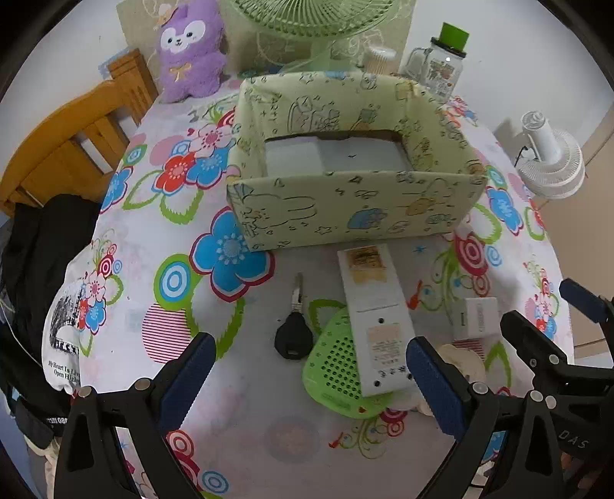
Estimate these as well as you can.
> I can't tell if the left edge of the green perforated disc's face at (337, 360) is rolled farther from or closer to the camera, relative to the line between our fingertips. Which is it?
farther
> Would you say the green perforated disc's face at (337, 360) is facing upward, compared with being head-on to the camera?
yes
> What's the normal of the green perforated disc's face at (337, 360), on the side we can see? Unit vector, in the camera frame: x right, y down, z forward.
[-0.16, -0.62, -0.76]
